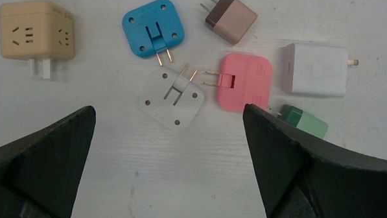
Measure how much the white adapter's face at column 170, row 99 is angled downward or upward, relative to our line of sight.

3 deg downward.

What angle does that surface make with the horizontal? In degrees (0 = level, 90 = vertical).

1 deg.

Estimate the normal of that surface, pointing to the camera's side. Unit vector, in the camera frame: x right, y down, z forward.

(-0.01, 0.10, -1.00)

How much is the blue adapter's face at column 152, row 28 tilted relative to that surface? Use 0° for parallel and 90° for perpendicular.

2 deg.

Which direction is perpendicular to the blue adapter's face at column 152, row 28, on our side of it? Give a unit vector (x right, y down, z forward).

(-0.01, 0.14, -0.99)

